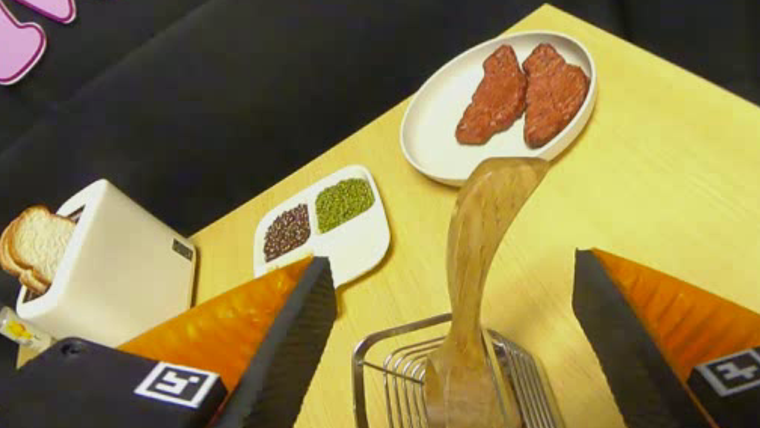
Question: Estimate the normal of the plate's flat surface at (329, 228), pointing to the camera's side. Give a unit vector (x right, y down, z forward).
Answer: x=-0.55, y=-0.54, z=-0.64

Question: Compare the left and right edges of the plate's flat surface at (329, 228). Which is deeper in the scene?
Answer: Left.

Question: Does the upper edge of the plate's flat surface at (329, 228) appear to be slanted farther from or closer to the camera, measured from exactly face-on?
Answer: Farther.

